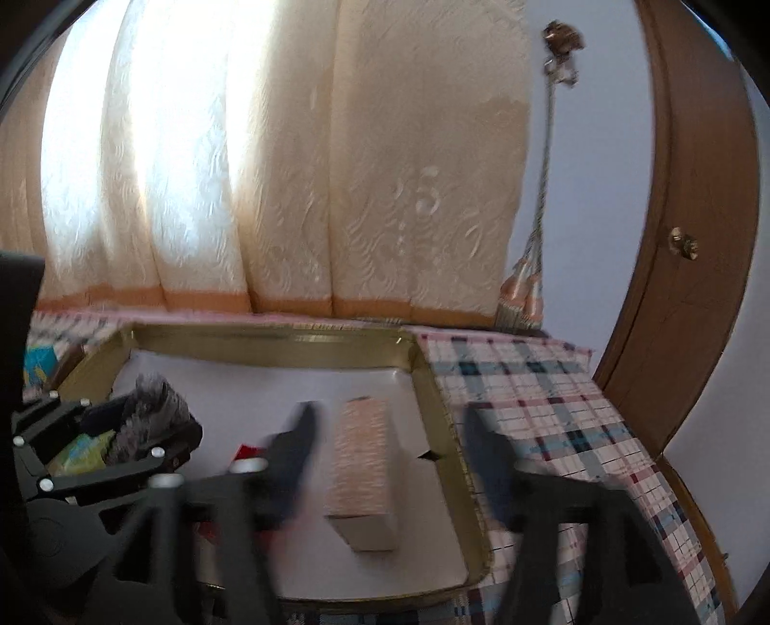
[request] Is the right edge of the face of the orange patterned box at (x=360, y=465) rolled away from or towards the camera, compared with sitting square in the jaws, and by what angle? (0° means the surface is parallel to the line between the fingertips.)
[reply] Away from the camera by 1°.
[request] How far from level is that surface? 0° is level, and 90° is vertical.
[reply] 5°.
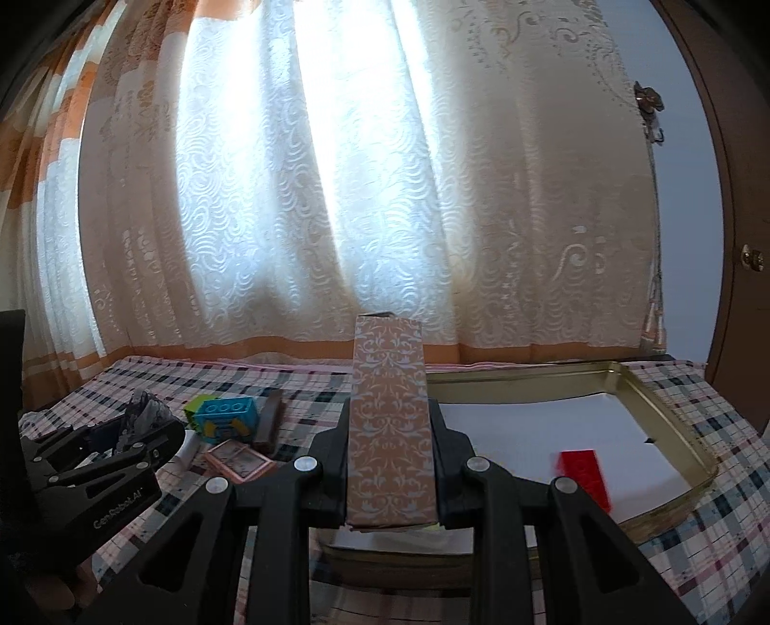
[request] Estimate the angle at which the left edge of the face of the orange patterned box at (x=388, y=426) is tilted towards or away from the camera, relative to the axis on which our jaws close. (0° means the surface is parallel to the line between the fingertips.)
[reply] Towards the camera by 3°.
